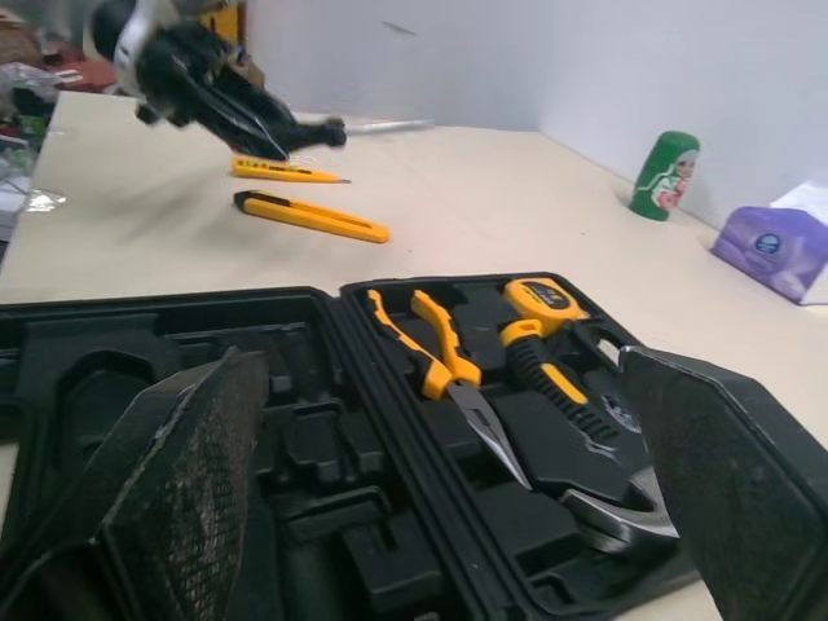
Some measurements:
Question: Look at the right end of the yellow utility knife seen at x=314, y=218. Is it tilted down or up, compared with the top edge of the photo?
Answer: down

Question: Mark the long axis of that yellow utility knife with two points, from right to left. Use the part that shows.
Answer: x=390, y=236 and x=233, y=198

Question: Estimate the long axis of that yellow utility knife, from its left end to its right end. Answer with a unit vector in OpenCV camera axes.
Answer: [0.97, 0.23, 0.04]

